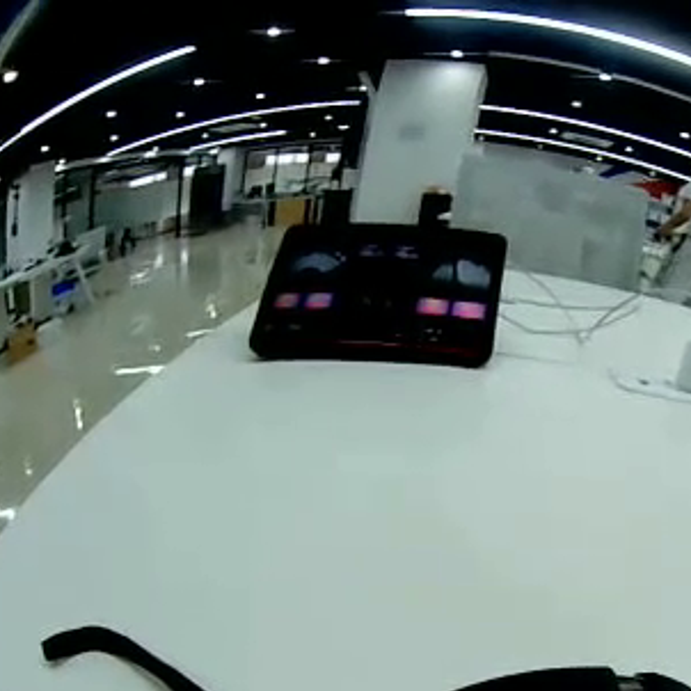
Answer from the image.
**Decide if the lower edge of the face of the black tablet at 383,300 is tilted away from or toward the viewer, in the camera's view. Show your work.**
Normal (right, down, forward): [-0.18, -0.40, -0.90]
Result: toward the viewer

